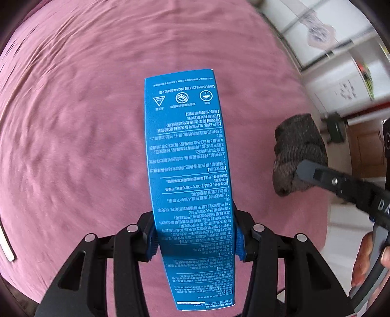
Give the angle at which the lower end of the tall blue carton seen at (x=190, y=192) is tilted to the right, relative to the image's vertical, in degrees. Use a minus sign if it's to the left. 6
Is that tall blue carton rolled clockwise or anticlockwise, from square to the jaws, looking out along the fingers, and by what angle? Anticlockwise by 6°.
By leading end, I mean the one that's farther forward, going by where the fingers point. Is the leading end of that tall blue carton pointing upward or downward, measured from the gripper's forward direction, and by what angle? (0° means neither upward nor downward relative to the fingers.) Upward by 73°.
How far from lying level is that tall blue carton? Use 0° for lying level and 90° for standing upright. 3°.
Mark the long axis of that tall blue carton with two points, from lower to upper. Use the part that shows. (x=205, y=311) and (x=180, y=70)
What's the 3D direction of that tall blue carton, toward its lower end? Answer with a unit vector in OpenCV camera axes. x=0.10, y=0.99, z=-0.06
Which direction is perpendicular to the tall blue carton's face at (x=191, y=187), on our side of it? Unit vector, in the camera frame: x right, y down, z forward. x=0.01, y=-0.06, z=-1.00
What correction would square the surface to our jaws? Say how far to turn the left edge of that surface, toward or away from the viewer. 0°.
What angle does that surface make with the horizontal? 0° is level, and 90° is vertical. 15°.
